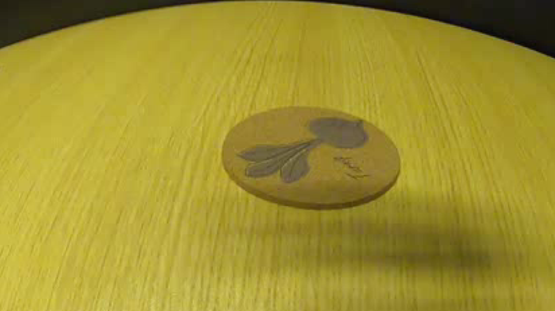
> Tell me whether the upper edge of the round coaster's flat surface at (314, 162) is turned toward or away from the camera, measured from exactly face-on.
Away from the camera
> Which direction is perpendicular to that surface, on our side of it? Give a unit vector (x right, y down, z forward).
(0.03, -0.75, -0.66)
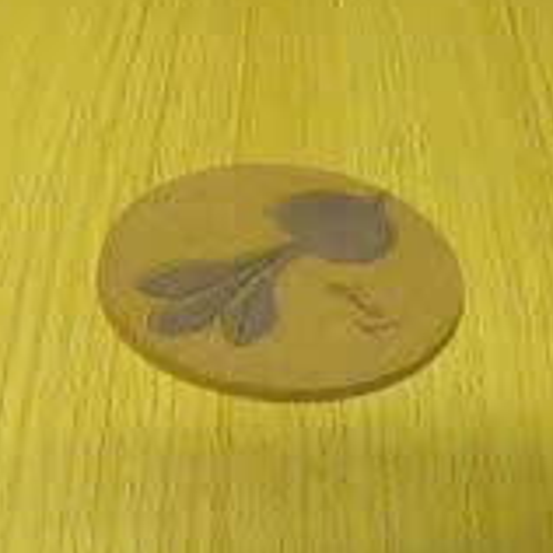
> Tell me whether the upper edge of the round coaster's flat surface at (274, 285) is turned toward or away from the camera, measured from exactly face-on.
Away from the camera
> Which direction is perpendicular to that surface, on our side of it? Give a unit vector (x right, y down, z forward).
(0.11, -0.74, -0.67)
